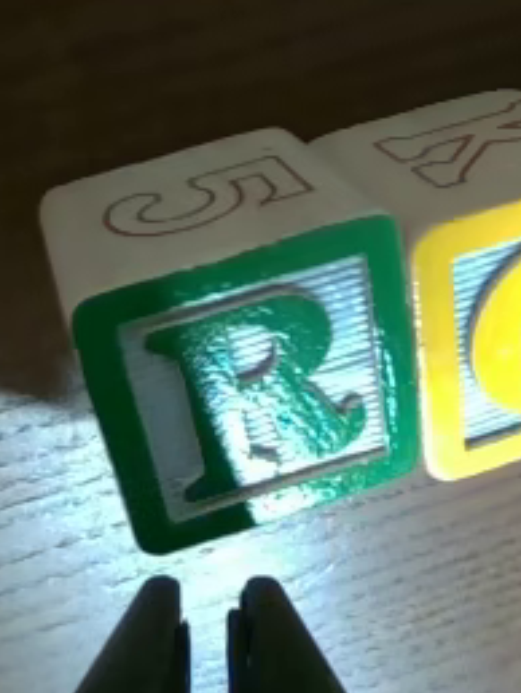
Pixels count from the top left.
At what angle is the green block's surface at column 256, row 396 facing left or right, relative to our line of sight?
right by 19 deg
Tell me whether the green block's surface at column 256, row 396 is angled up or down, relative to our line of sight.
down
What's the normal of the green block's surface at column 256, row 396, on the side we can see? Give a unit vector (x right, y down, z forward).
[0.28, 0.44, -0.85]
